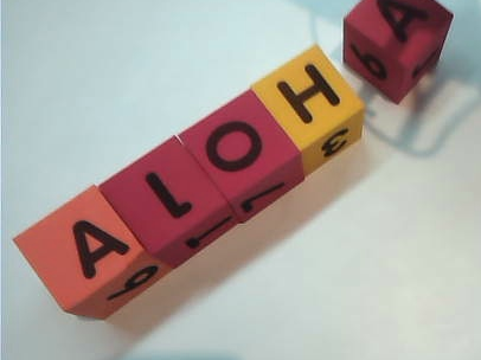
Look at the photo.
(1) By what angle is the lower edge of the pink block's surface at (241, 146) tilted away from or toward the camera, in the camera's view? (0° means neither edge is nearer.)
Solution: Toward by 17°
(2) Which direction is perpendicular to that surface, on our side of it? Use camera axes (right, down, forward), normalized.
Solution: [-0.14, -0.24, -0.96]
